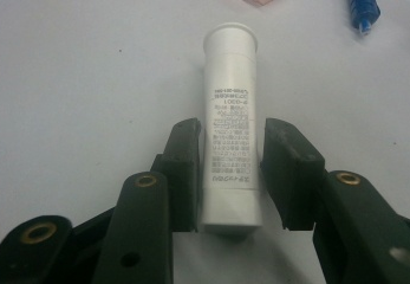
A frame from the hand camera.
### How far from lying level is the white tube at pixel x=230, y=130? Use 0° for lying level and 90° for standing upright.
8°

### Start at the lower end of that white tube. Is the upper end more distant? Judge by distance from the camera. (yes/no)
yes

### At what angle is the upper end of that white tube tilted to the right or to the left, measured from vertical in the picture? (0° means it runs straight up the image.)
left by 1°

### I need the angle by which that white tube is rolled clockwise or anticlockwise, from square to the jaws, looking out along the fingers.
0°

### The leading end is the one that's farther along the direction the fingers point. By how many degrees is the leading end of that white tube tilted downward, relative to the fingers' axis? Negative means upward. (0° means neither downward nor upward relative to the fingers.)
-51

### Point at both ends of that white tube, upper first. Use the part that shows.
x=228, y=23 and x=232, y=233

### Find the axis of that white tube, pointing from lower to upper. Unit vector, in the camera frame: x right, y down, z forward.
(0.02, -0.93, 0.36)

